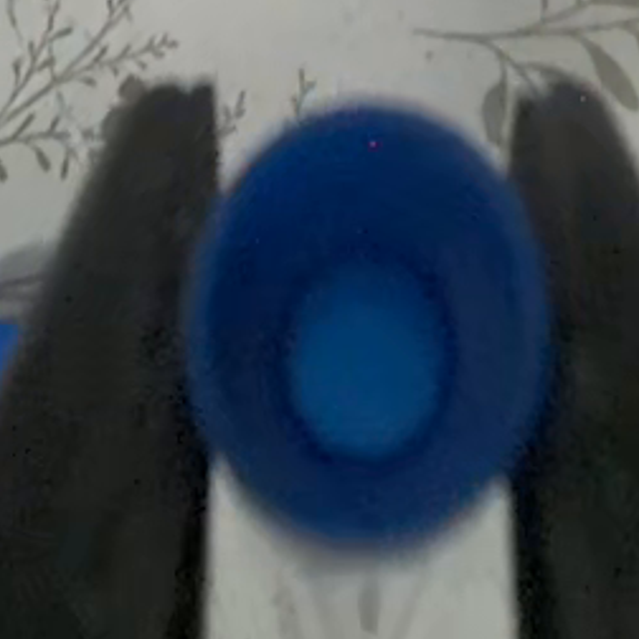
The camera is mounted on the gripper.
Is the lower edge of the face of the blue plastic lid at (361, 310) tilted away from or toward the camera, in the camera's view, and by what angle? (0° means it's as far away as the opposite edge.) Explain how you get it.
Normal (right, down, forward): x=-0.06, y=-0.01, z=-1.00
Result: Toward the camera by 1 deg
